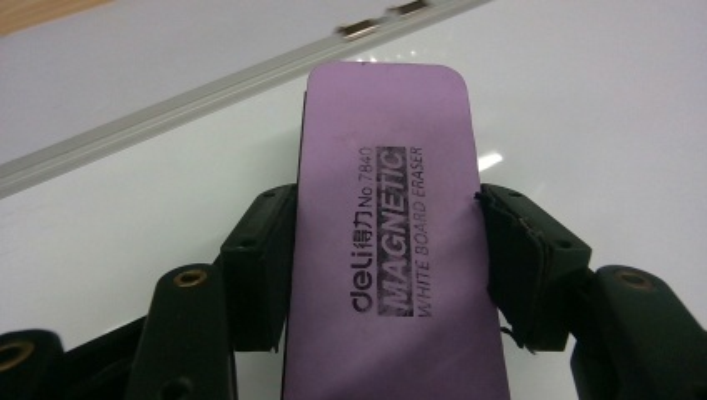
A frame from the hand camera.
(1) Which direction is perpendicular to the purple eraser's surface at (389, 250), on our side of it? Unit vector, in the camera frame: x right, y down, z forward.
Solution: x=0.06, y=-0.38, z=-0.92
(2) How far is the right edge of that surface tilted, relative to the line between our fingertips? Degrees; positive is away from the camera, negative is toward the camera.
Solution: 3
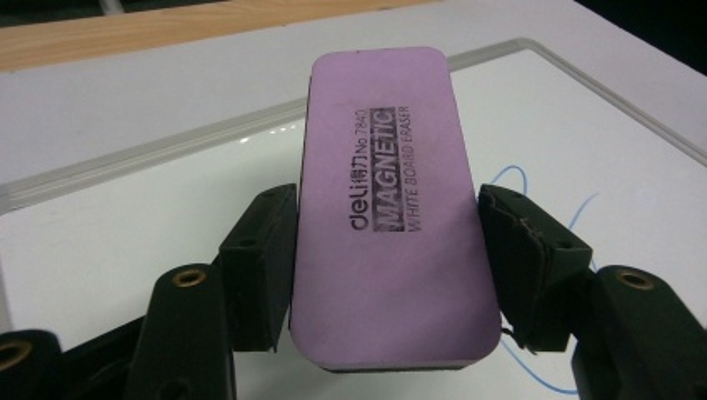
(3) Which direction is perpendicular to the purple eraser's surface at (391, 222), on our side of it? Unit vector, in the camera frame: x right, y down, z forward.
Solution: x=-0.02, y=-0.47, z=-0.88
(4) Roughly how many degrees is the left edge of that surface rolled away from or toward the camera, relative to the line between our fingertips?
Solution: away from the camera by 1 deg
